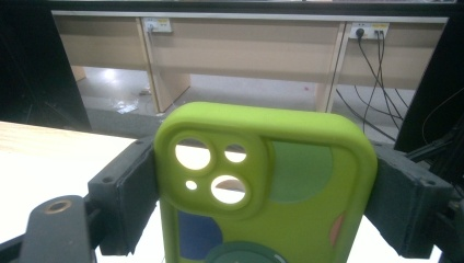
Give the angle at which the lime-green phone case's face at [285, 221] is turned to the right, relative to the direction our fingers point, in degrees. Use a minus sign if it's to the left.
-7
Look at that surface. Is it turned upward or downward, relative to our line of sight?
downward
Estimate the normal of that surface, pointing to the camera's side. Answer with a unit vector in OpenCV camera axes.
[-0.11, 0.30, -0.95]
